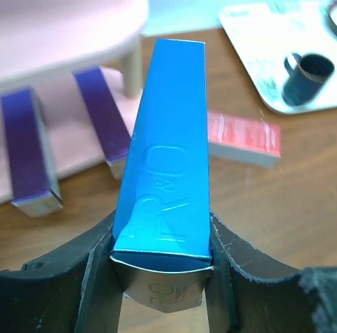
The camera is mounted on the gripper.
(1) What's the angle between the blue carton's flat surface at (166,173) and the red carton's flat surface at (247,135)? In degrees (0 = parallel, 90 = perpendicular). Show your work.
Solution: Normal (right, down, forward): x=0.02, y=-0.68, z=-0.74
Other normal: x=0.06, y=-0.48, z=-0.88
Result: 14°.
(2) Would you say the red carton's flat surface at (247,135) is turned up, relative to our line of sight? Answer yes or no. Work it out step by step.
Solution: Normal (right, down, forward): x=0.06, y=-0.48, z=-0.88
Result: Yes.
